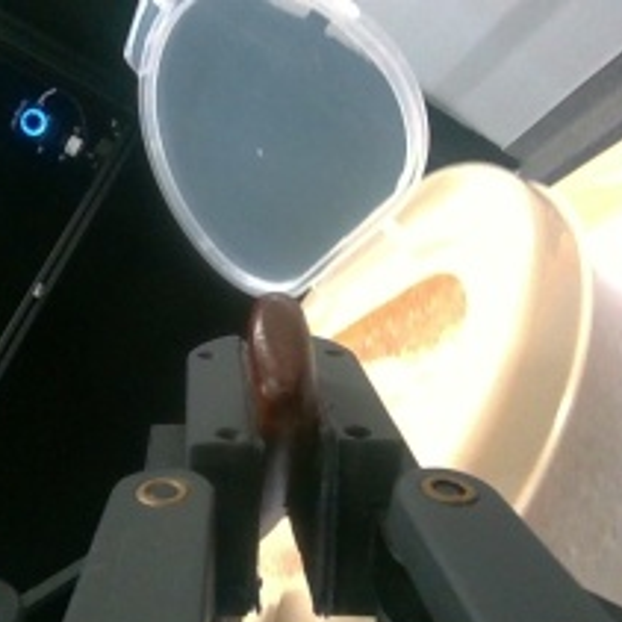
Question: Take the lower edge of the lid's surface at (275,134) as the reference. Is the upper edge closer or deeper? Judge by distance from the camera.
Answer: Closer

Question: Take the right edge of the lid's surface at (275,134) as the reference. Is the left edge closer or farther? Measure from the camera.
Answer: Farther

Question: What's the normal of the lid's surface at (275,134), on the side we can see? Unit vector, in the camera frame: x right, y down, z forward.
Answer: (-0.59, 0.60, -0.55)

